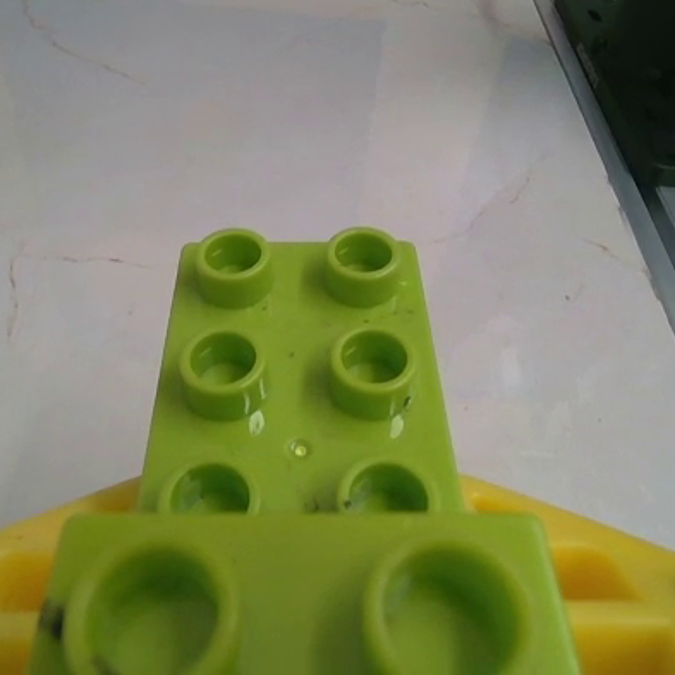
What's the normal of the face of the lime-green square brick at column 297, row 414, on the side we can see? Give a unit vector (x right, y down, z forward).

x=0.05, y=-0.63, z=-0.78

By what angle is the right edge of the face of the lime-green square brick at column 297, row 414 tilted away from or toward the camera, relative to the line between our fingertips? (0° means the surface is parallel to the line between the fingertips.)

away by 1°

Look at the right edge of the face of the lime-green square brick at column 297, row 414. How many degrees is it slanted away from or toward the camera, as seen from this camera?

0°

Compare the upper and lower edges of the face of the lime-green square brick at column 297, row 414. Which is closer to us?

lower

